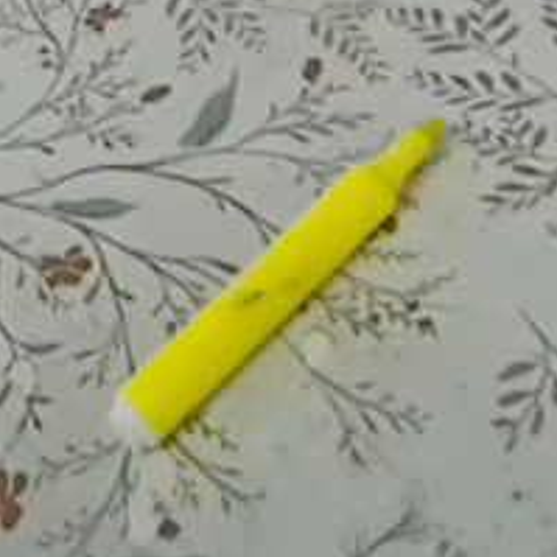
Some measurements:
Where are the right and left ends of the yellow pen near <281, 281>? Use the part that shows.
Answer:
<440, 126> and <124, 435>
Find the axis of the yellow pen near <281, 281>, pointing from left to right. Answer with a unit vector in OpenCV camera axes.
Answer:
(0.69, -0.64, 0.33)
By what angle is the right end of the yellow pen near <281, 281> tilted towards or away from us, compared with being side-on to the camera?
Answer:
20° away
